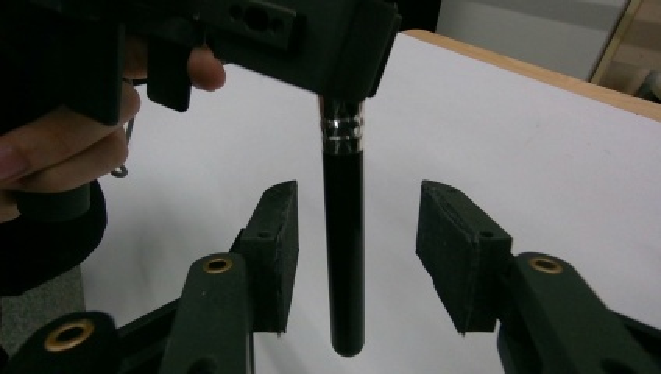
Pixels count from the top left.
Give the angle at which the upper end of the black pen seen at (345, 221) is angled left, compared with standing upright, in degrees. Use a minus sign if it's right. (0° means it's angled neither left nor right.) 1
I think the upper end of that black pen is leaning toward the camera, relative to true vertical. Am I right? no
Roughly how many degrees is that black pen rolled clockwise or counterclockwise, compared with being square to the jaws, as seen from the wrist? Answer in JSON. {"direction": "counterclockwise", "degrees": 3}
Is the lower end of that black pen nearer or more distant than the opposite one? more distant
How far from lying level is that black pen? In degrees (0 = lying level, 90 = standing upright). 72°
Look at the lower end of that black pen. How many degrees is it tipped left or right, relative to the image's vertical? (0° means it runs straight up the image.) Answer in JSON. {"direction": "right", "degrees": 1}
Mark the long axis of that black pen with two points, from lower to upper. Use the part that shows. (348, 356) and (342, 96)
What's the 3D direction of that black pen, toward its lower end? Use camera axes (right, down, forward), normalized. x=0.04, y=0.92, z=0.39
